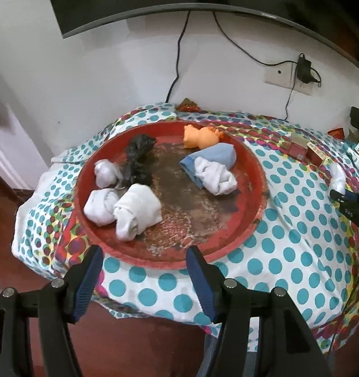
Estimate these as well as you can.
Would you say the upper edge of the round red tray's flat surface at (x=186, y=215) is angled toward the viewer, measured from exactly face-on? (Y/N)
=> N
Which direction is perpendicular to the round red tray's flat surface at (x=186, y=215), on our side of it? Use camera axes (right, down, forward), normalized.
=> (-0.02, -0.65, -0.76)
